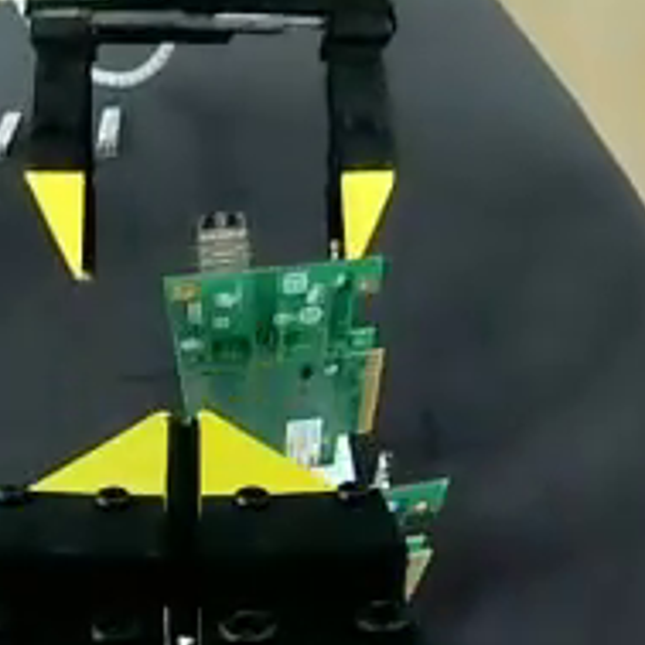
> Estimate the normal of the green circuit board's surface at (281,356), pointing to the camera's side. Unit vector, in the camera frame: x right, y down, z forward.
(0.20, 0.75, -0.63)
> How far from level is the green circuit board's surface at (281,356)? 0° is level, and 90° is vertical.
90 deg.
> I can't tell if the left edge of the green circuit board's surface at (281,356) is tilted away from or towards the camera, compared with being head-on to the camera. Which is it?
Towards the camera.
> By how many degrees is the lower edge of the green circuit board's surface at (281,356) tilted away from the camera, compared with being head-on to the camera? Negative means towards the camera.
53
